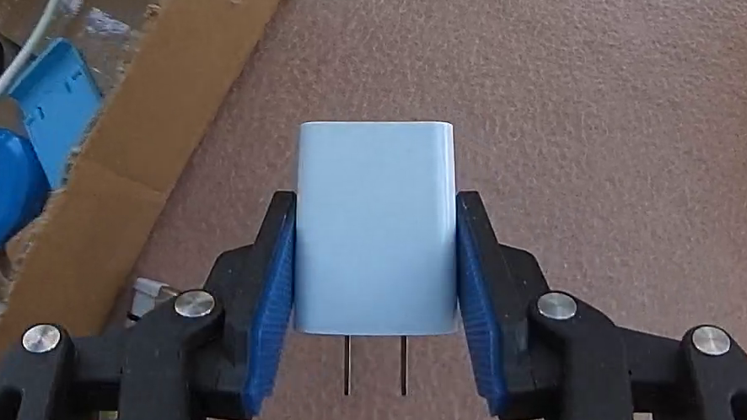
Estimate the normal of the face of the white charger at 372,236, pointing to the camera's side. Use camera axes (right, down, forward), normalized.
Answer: x=-0.05, y=-0.17, z=-0.98
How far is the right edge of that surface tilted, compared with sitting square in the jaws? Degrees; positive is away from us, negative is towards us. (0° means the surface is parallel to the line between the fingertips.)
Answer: -3
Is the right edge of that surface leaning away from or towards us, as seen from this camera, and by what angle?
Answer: towards us by 3°
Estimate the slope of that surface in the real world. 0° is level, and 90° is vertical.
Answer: 1°
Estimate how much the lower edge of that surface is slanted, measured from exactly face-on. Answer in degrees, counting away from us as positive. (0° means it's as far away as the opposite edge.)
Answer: -7
